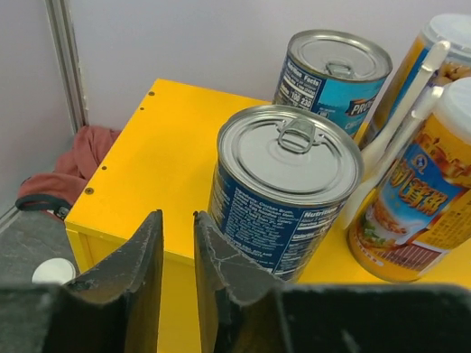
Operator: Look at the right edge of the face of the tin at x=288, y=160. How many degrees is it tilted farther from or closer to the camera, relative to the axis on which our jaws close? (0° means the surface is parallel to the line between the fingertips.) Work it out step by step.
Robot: Normal (right, down, forward): [0.20, -0.67, -0.71]
Line between the fingertips: [0.99, 0.00, 0.16]
Result: Farther by 5 degrees.
